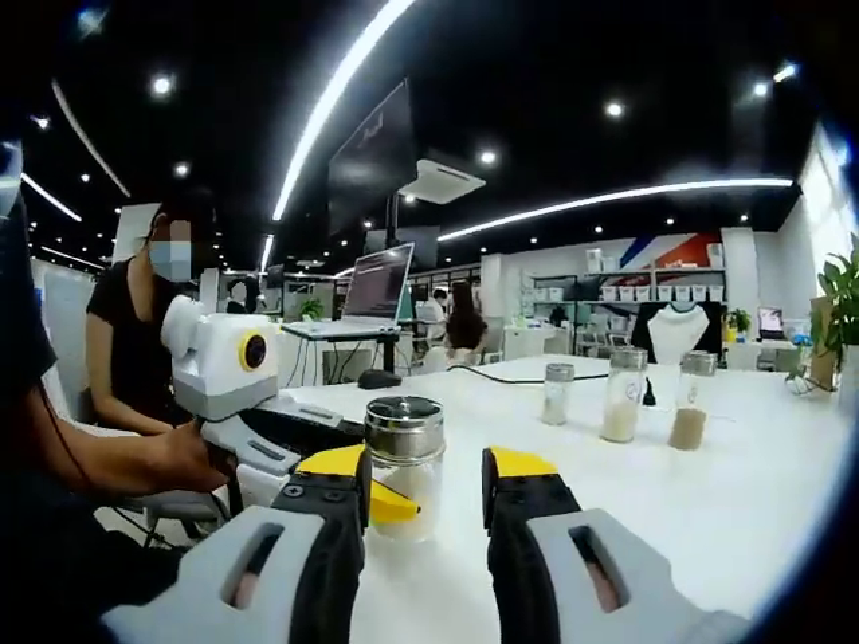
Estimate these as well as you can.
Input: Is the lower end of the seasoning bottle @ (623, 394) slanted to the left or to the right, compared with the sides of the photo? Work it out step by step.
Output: Ends: lower (615, 441); upper (628, 347)
Result: Left
